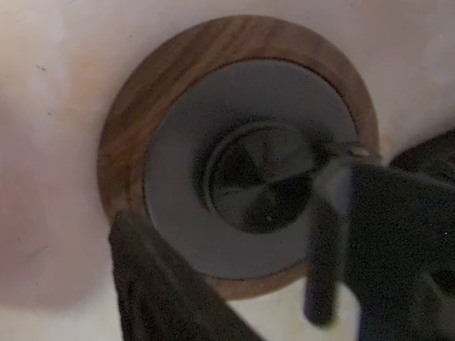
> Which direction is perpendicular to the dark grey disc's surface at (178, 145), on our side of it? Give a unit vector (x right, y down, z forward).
x=0.53, y=0.42, z=-0.74
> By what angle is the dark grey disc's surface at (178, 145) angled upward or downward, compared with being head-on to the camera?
26° downward
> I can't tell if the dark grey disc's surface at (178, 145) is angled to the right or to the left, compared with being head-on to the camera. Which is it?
To the right
